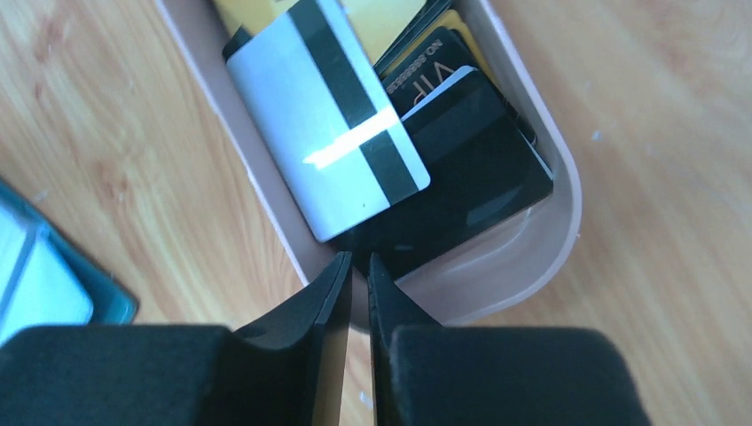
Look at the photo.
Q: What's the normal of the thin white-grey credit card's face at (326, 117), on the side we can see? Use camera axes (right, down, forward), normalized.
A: (-0.25, 0.18, -0.95)
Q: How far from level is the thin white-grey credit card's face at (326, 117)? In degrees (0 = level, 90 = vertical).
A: 1 degree
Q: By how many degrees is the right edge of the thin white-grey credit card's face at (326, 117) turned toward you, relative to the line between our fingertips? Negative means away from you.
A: 15
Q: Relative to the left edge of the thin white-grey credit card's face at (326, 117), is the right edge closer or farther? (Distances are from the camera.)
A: Closer
